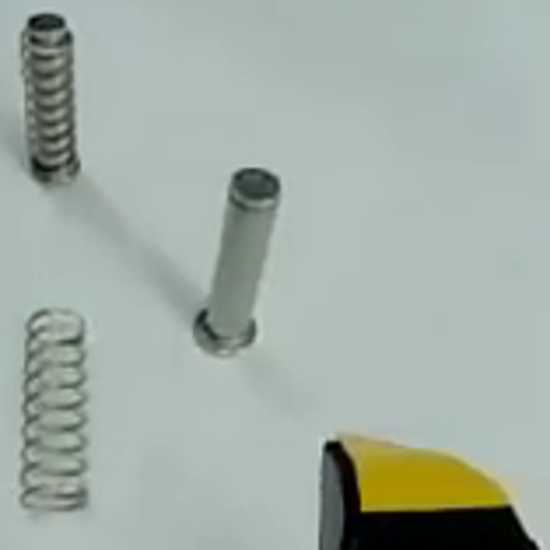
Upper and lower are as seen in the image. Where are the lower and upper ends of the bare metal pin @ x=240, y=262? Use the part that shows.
x=219, y=355 and x=258, y=169

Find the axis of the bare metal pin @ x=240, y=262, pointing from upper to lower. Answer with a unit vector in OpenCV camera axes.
(-0.16, 0.63, 0.76)

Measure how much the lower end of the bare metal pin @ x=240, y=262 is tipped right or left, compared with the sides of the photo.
12° left

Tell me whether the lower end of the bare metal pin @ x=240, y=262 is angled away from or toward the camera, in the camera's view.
away from the camera

